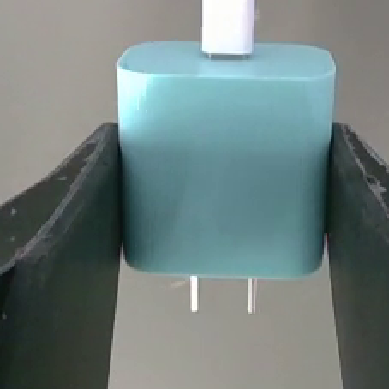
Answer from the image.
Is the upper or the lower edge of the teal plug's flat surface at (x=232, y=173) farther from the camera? the lower edge
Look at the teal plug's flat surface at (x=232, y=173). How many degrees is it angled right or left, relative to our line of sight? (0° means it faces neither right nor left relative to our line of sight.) 2° left
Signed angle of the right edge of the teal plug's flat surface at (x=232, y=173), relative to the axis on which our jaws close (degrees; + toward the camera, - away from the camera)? 2
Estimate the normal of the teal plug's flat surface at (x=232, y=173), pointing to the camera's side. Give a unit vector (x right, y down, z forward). x=-0.09, y=0.39, z=-0.92
